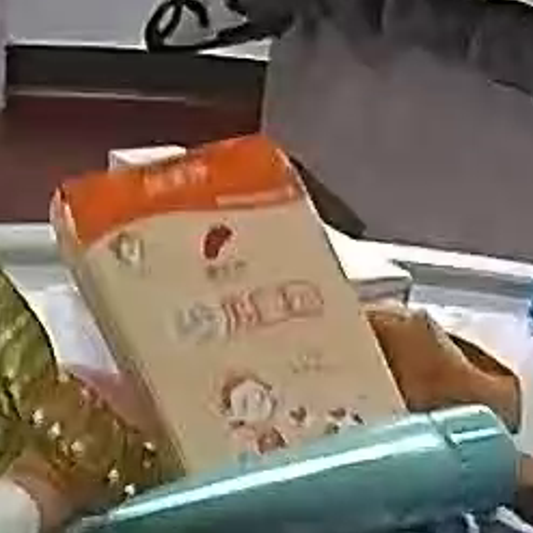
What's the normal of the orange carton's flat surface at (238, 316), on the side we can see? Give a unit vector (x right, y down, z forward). x=0.22, y=-0.40, z=-0.89
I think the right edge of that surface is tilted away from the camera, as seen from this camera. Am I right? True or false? true
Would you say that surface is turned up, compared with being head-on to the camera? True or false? true
